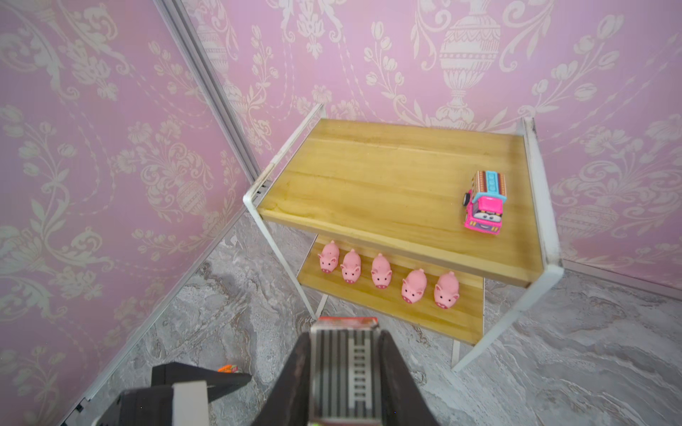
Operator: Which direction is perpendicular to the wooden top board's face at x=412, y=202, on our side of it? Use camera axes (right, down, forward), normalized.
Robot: x=-0.13, y=-0.64, z=-0.75
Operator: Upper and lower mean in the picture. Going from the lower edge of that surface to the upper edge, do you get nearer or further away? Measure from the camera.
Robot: further away
